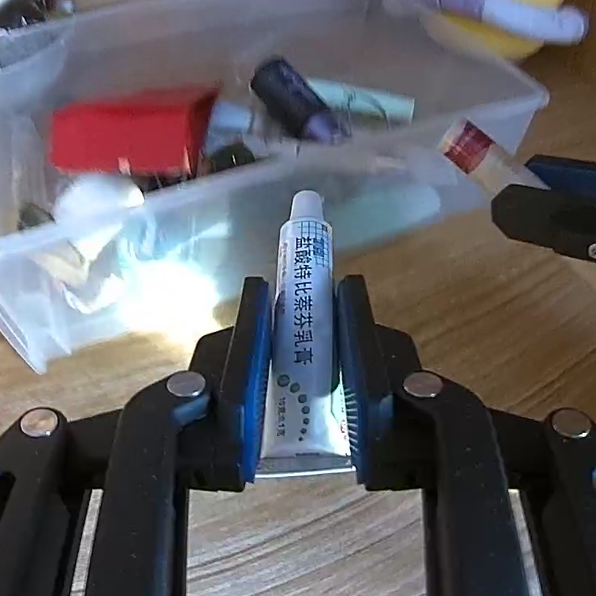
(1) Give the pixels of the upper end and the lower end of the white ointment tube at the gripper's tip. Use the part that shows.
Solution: (304, 191) and (303, 474)
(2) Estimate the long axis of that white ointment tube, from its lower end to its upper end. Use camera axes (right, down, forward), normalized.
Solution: x=0.01, y=-0.86, z=0.51
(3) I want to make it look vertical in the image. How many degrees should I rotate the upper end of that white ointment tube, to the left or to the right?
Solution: 0°
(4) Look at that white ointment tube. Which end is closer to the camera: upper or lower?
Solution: The lower end
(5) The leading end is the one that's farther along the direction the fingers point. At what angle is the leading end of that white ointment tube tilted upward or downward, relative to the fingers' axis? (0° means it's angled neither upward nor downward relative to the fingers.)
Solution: 28° upward
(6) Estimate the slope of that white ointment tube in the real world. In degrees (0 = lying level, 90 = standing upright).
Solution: 2°
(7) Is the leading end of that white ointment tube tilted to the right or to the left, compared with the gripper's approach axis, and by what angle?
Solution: 0°
